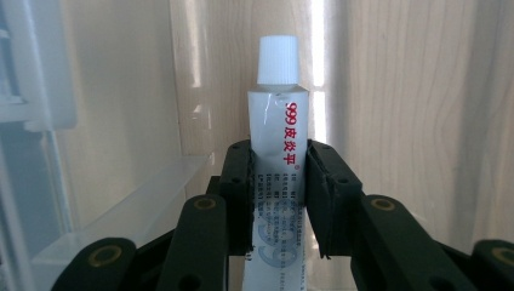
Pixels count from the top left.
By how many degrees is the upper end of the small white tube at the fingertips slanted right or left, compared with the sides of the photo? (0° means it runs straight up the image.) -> 0 degrees
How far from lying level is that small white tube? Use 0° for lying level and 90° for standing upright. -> 6 degrees
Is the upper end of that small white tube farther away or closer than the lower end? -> closer
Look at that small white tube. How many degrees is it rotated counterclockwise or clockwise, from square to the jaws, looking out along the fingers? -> counterclockwise by 1 degree
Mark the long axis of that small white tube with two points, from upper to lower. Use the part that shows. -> (278, 35) and (279, 290)
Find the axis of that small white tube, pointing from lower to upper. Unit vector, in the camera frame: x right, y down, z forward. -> x=-0.01, y=-1.00, z=-0.09
